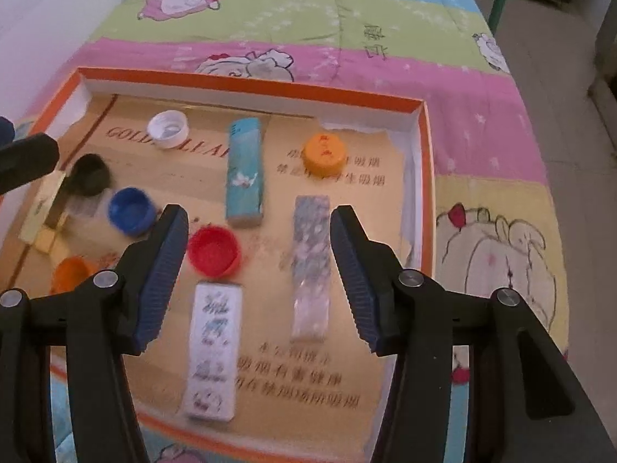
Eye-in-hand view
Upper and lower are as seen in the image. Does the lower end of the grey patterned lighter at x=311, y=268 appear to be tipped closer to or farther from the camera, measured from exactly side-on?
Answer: closer to the camera
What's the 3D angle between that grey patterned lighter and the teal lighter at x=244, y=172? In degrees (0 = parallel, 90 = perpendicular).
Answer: 8°
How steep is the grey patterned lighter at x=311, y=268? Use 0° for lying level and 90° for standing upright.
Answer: 4°
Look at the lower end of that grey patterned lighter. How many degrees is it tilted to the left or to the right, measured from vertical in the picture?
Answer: 1° to the left
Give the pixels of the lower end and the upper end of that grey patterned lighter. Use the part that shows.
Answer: x=309, y=341 and x=311, y=195
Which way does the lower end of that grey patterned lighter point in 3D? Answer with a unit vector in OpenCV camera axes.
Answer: [0.01, 0.95, -0.33]
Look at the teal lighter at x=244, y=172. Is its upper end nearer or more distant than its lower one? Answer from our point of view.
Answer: more distant
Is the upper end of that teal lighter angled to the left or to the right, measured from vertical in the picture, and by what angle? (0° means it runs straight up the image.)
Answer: 2° to the right
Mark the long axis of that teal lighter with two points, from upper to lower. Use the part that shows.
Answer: x=246, y=117 and x=243, y=227
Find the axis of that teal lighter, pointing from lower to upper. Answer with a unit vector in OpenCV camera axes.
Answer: [-0.09, -0.90, 0.43]
